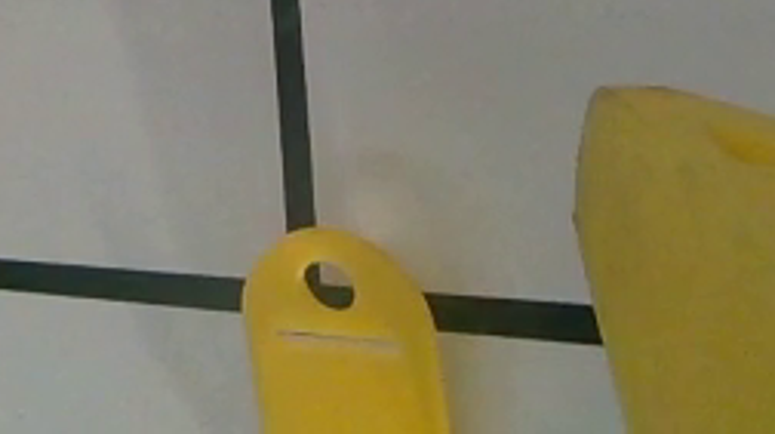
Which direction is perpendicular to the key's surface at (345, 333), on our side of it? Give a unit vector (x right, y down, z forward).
[-0.21, 0.39, -0.90]
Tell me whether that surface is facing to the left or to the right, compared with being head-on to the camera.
left
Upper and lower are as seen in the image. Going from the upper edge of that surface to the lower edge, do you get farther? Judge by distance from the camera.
yes
